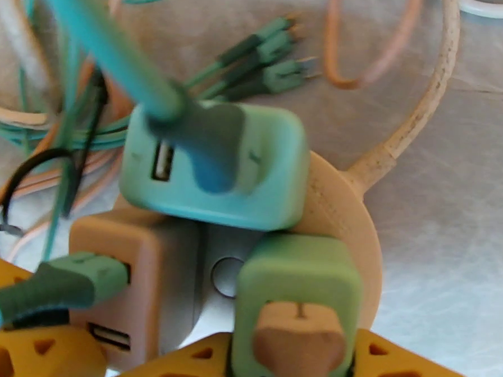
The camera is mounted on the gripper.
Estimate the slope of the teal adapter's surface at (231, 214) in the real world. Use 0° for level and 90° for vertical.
3°
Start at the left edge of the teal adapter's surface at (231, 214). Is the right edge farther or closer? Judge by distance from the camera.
closer
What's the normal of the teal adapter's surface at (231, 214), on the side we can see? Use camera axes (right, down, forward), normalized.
(-0.14, -0.02, -0.99)
